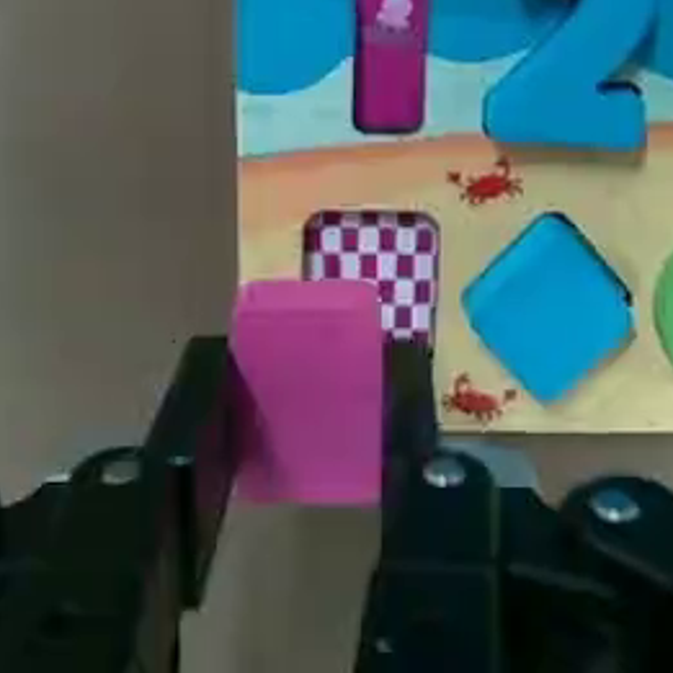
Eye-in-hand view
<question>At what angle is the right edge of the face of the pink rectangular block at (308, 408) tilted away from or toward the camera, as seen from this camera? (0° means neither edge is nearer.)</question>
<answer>3 degrees away.</answer>
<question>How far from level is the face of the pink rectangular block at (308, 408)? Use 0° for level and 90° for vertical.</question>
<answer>11 degrees.</answer>
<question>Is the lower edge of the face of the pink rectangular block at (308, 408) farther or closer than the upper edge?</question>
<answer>Farther.</answer>
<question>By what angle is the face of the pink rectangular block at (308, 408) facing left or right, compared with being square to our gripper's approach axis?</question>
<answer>7 degrees right.</answer>
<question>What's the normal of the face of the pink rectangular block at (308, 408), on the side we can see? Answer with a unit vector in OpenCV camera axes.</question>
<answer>x=0.08, y=0.32, z=-0.94</answer>
